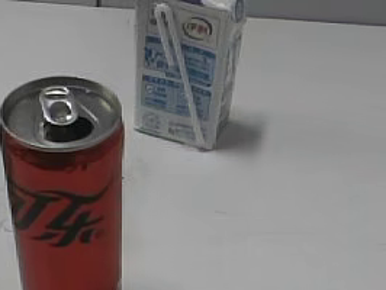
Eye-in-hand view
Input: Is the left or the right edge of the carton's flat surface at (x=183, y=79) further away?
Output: left
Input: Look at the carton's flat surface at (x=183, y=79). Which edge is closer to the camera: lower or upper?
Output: upper
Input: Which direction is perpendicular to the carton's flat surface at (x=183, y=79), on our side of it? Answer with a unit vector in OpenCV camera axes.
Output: x=-0.37, y=0.55, z=-0.75
